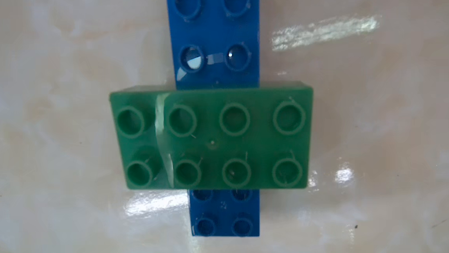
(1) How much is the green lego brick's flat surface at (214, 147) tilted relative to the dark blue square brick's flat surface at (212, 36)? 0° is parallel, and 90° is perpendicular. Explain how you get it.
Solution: Normal (right, down, forward): x=-0.09, y=0.16, z=-0.98
Other normal: x=-0.07, y=0.17, z=-0.98
Result: 2°
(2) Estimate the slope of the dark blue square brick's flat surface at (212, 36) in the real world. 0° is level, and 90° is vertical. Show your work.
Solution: Normal (right, down, forward): x=-0.07, y=0.17, z=-0.98
Up: x=-0.09, y=0.21, z=-0.97
Result: 3°
